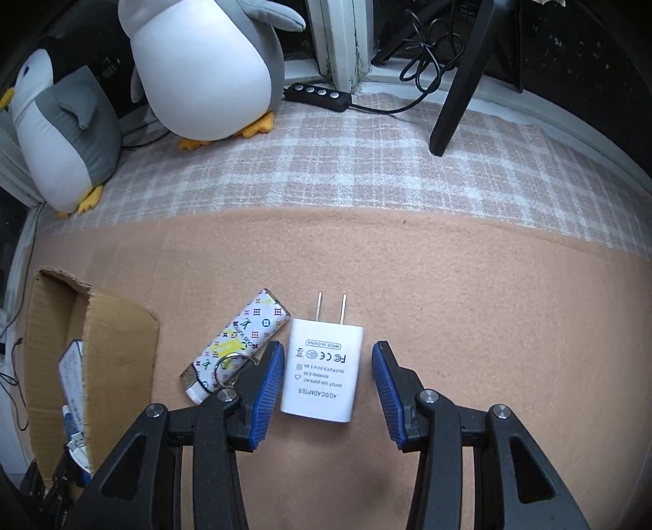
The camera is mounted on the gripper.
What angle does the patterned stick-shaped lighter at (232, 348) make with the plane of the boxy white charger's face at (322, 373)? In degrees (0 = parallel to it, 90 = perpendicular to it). 0 deg
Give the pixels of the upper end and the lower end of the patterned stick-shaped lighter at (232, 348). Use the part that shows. (278, 301) and (187, 395)
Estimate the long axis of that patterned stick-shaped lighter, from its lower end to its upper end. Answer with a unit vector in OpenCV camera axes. (0.71, -0.69, 0.17)
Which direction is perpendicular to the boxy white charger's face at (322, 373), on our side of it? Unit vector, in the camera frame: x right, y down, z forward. (-0.09, -0.33, -0.94)
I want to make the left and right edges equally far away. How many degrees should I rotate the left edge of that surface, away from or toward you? turn it 6 deg toward me
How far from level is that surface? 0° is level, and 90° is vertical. 2 deg
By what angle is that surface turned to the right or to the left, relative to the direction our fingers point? 6 deg left
